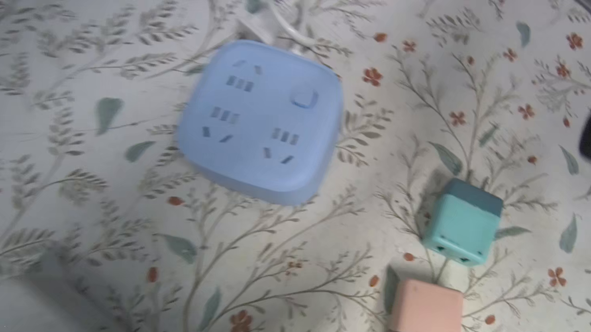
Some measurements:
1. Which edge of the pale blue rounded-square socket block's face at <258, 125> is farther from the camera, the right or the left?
left
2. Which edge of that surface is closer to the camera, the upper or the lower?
lower
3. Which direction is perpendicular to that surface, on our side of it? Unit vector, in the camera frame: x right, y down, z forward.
[-0.13, -0.44, -0.89]
